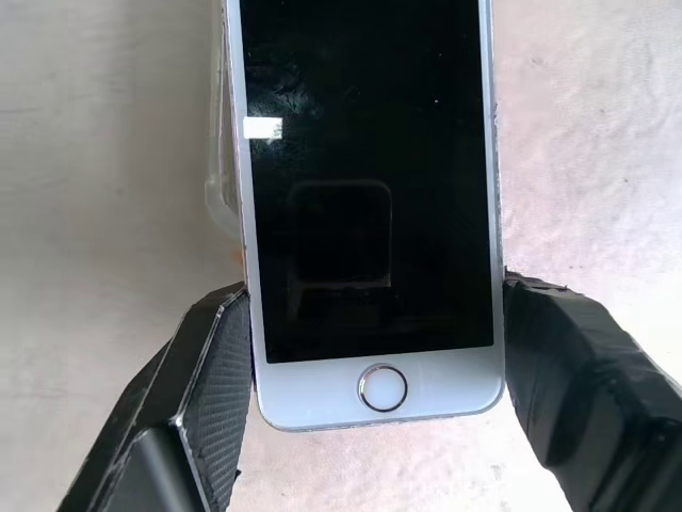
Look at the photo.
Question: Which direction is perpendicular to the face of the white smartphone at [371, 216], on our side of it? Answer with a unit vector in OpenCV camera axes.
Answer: x=0.04, y=0.06, z=-1.00

